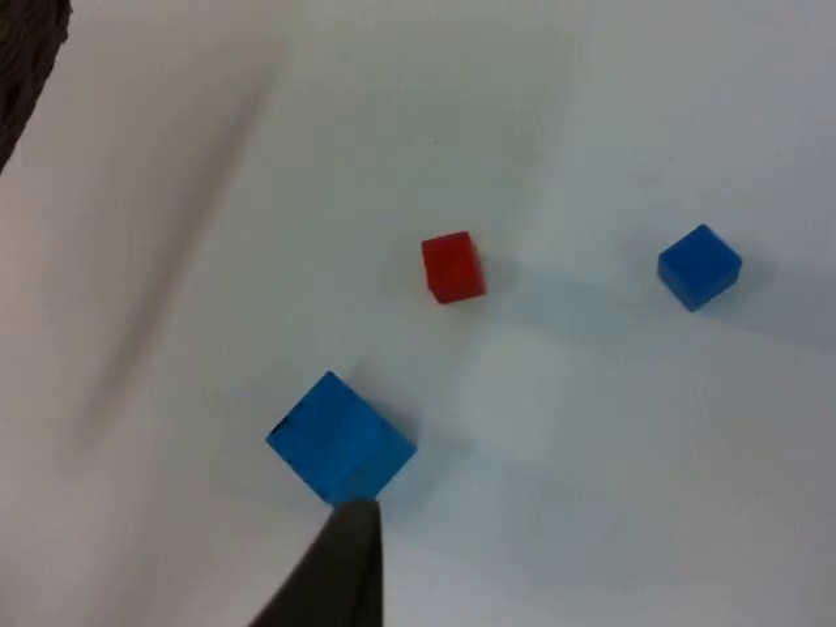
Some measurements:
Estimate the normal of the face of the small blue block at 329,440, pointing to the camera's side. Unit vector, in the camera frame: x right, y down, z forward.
[-0.23, -0.39, -0.89]
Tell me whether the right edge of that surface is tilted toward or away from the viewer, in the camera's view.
toward
